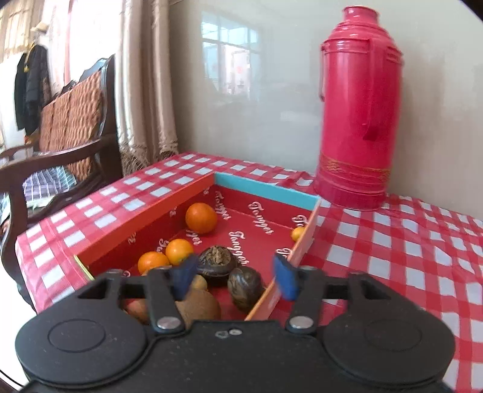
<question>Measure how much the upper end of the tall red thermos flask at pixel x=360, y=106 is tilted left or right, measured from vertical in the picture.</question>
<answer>right by 3 degrees</answer>
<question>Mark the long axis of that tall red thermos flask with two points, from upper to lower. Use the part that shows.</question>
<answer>x=356, y=5 and x=346, y=208</answer>
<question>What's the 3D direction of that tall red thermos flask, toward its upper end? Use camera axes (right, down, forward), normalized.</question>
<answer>[-0.05, -0.88, -0.47]</answer>
